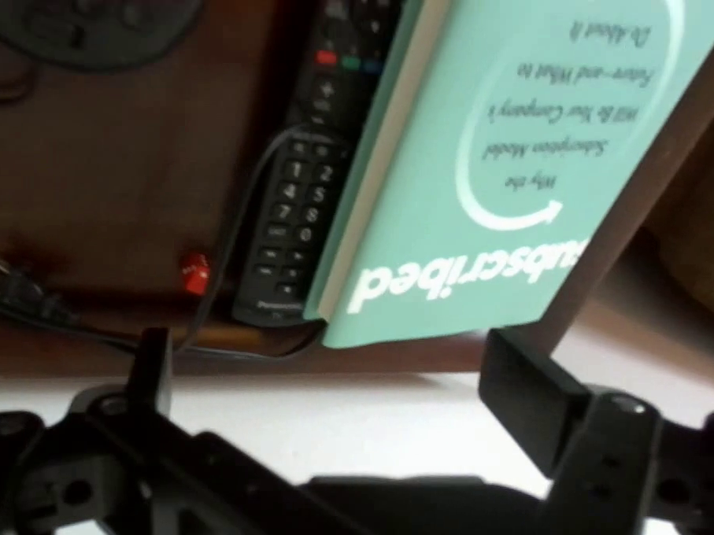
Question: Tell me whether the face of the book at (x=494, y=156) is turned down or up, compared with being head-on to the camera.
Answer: Down

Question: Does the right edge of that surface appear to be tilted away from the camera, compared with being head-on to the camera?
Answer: Yes

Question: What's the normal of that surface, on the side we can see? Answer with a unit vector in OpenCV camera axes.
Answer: x=0.51, y=0.55, z=-0.66

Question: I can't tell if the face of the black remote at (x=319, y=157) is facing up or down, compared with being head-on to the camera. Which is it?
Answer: Down

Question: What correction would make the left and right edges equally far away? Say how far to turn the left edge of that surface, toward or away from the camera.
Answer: Turn it 20° away from the camera

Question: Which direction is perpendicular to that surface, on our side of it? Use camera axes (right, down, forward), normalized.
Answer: x=0.36, y=0.56, z=-0.75

